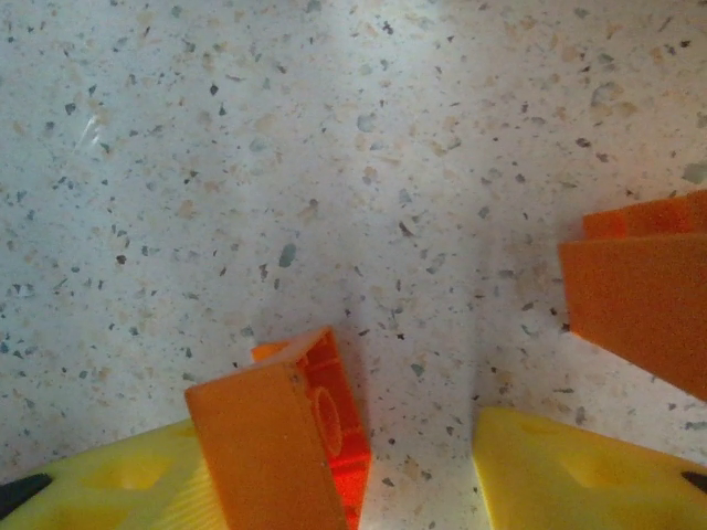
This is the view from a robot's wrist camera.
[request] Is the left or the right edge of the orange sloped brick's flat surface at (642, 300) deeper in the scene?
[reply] Left
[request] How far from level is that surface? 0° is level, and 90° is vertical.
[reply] 90 degrees
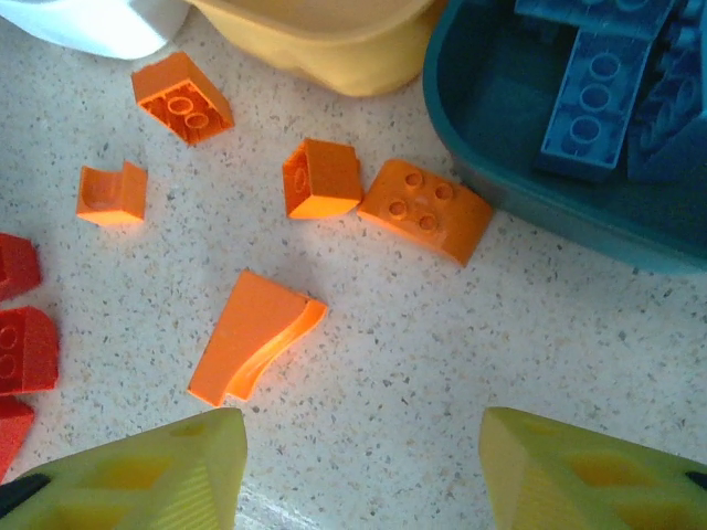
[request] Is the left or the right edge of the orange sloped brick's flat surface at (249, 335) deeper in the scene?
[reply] Left
